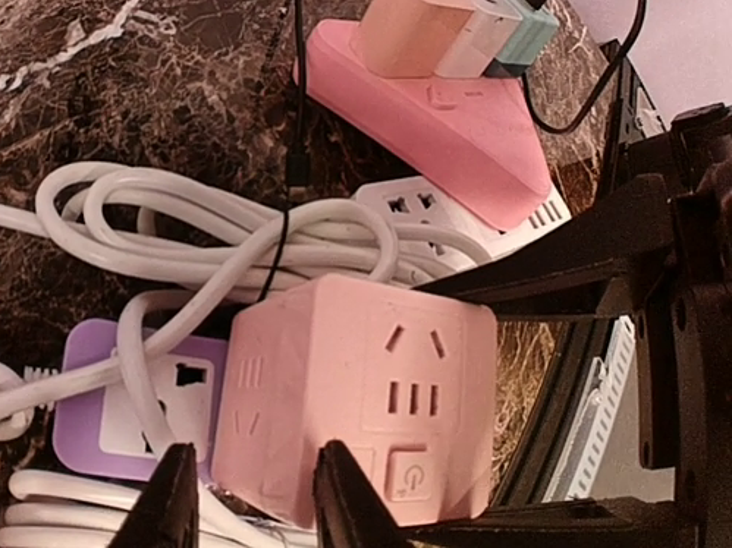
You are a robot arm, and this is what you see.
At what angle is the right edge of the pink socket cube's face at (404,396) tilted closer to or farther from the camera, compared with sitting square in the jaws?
23 degrees farther from the camera
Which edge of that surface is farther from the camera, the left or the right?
the right edge
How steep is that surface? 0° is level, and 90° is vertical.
8 degrees
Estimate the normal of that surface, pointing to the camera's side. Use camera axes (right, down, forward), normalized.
(0.56, -0.22, -0.80)
